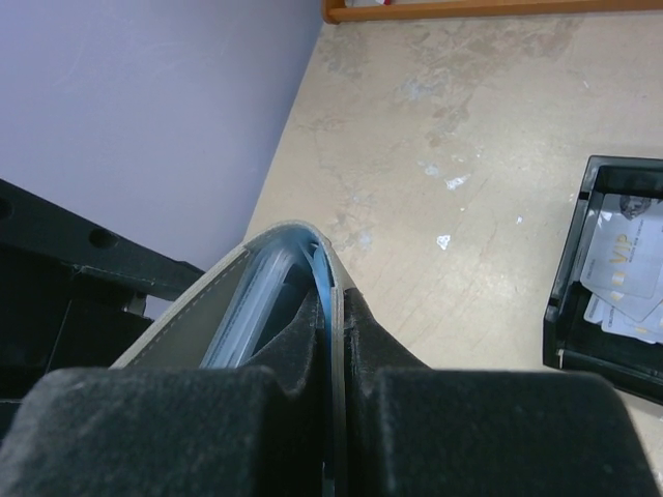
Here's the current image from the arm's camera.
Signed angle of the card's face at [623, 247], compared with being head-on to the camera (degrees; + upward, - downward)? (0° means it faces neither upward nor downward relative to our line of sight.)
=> 14
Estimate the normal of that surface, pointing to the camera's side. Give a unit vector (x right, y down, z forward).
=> x=-0.58, y=-0.23, z=-0.78
